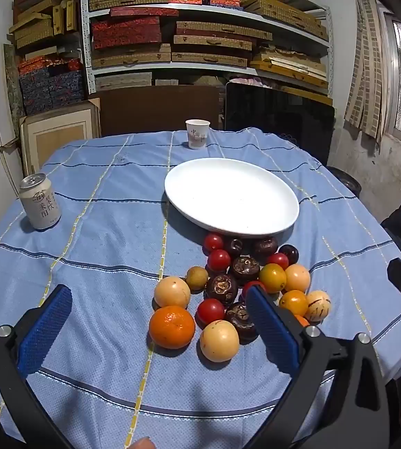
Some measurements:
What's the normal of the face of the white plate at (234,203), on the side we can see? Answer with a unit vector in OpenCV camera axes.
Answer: [0.10, -0.75, -0.65]
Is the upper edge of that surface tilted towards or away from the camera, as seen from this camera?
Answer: away from the camera
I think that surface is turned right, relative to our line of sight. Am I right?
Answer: yes
